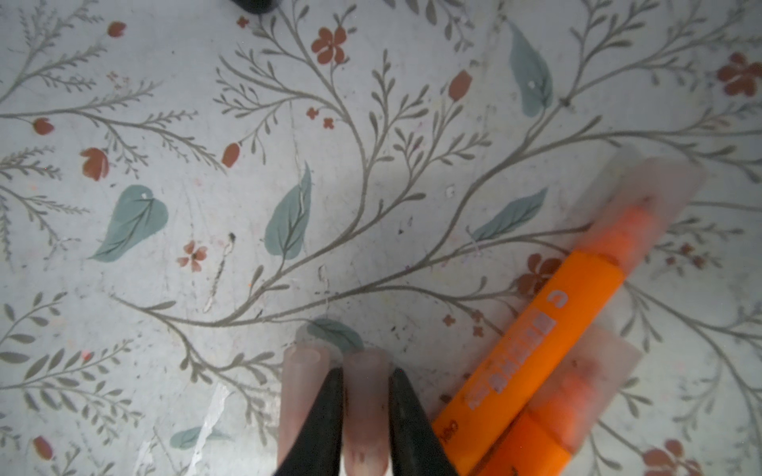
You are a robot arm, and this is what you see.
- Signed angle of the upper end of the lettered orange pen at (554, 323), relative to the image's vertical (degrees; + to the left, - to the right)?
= -39
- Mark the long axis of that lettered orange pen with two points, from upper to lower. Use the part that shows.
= (682, 162) and (447, 457)
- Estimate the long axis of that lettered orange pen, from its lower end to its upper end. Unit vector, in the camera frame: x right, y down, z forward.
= x=0.62, y=-0.78, z=-0.03
